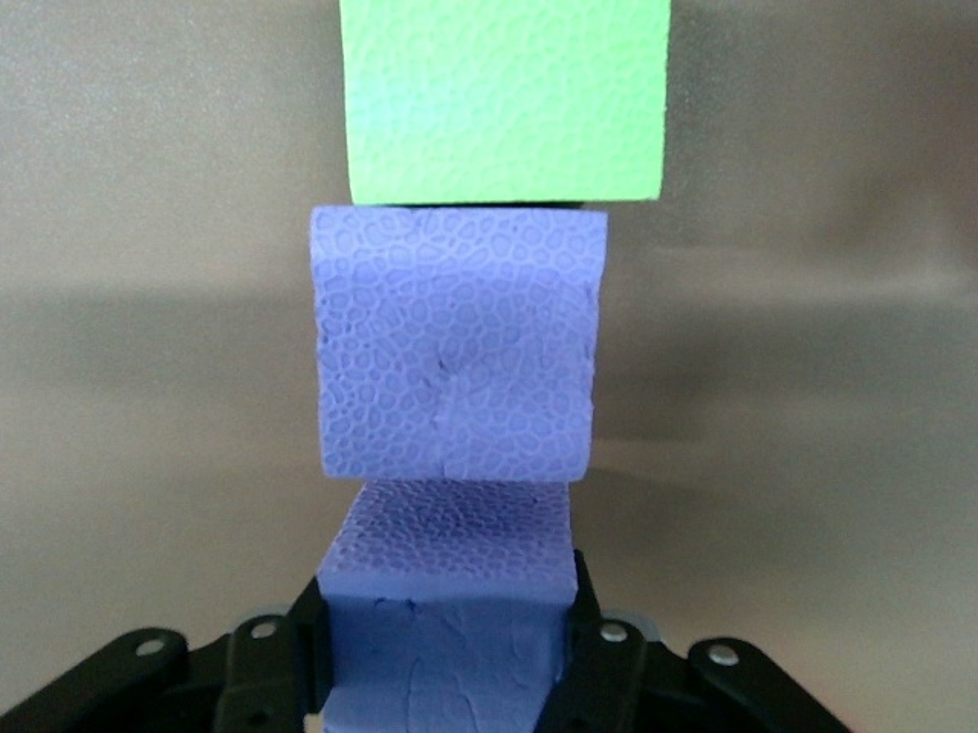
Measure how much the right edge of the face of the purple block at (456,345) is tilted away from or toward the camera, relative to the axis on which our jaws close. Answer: 2 degrees away.
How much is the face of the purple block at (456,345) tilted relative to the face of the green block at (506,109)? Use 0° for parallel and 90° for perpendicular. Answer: 3 degrees.
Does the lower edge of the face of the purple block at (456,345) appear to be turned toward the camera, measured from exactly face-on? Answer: No.
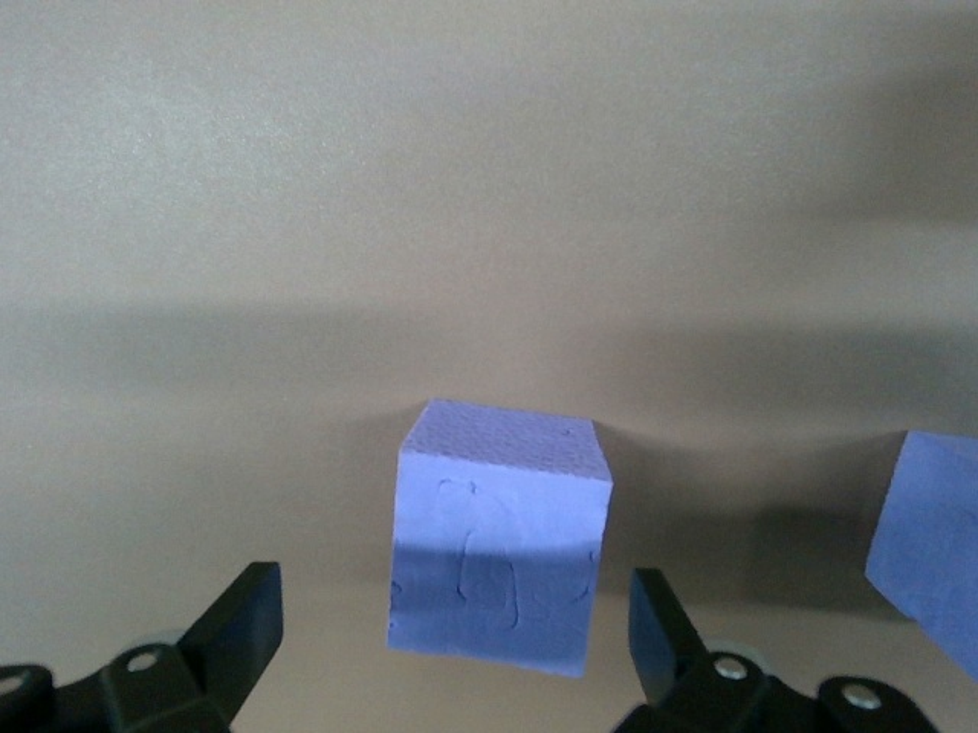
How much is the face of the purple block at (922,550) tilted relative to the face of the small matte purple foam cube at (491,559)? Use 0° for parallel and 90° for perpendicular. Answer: 89 degrees.
